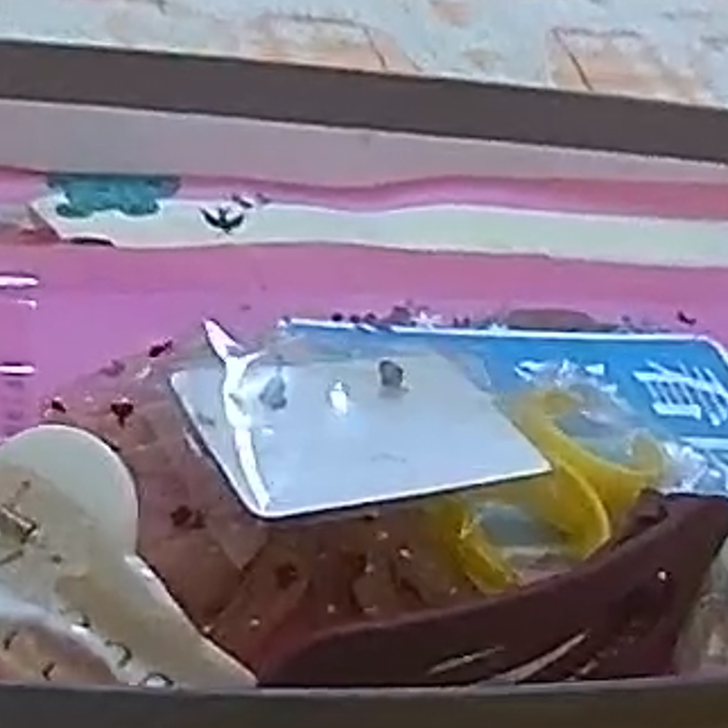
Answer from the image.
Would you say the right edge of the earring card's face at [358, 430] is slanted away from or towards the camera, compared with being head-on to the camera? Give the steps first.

Normal (right, down, forward): (0.31, -0.75, -0.59)
Result: away

